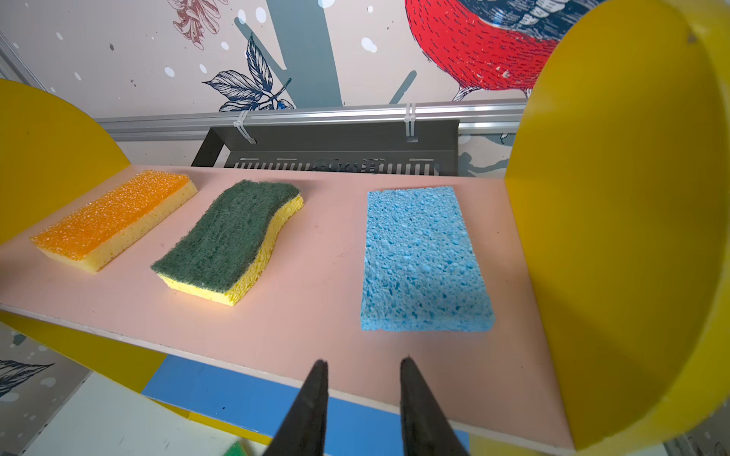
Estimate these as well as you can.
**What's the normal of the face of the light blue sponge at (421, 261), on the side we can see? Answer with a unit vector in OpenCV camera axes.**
x=-0.11, y=-0.73, z=-0.68

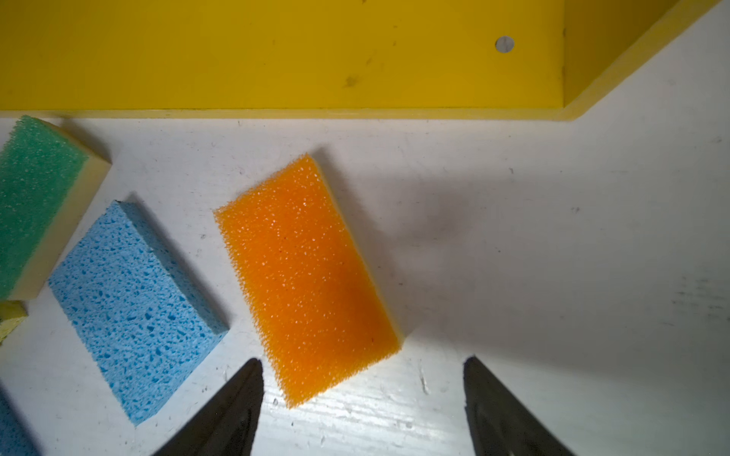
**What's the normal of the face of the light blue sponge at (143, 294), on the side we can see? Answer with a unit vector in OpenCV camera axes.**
x=-0.17, y=-0.10, z=-0.98

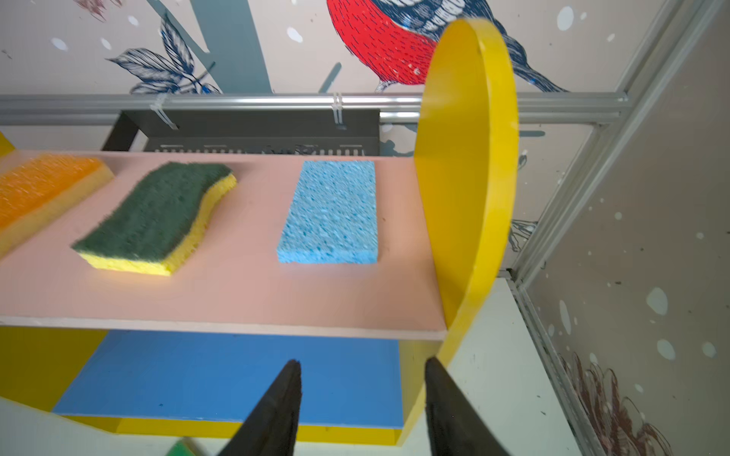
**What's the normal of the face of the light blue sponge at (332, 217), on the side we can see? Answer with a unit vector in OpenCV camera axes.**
x=-0.01, y=-0.72, z=-0.70

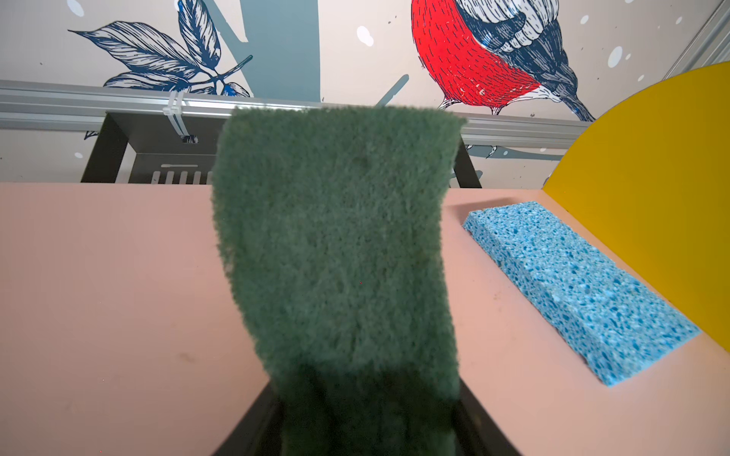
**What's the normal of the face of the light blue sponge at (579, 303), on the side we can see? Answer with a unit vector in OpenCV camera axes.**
x=0.14, y=-0.74, z=-0.66

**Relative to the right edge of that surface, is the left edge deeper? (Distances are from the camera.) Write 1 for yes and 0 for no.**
0

